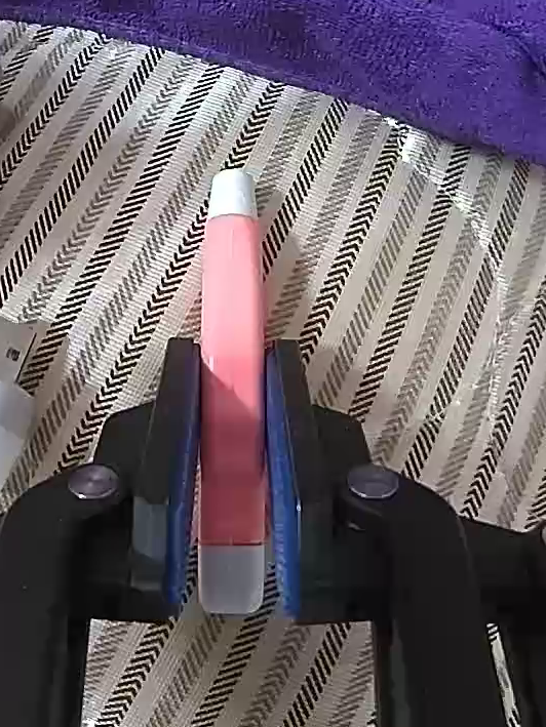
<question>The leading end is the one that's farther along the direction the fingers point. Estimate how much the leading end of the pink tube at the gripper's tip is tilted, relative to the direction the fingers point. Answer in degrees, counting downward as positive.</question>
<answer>-46</answer>
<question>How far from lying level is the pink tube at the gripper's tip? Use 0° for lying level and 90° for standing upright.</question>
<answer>5°</answer>
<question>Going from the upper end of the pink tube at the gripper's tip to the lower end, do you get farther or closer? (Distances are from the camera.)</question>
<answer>Closer</answer>
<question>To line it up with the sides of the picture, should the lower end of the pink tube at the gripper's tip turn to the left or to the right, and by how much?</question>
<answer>0°</answer>
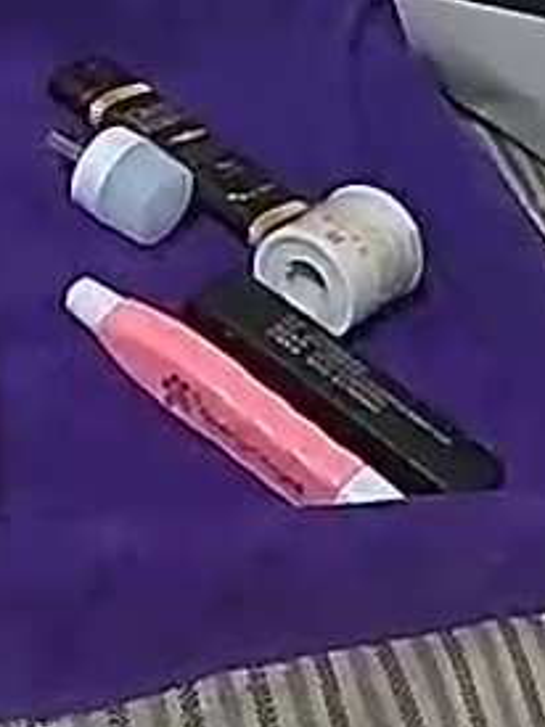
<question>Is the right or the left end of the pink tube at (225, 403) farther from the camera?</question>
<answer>The left end</answer>
